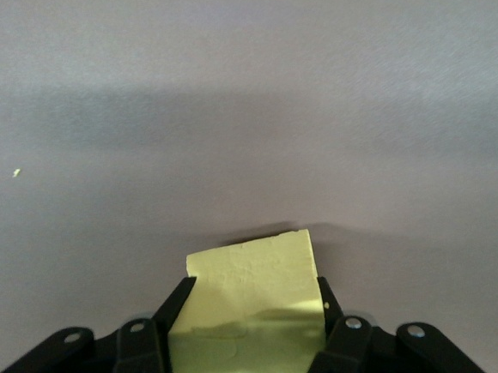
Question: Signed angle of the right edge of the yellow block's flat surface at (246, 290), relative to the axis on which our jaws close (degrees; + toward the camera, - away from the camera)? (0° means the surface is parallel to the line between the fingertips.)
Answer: 8

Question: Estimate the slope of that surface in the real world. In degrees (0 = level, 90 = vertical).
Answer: 79 degrees

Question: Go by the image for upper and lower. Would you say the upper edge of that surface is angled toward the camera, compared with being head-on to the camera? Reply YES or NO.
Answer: NO

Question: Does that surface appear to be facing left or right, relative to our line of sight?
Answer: Left

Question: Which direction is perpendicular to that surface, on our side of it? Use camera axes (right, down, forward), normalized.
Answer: [-0.18, -0.90, -0.40]

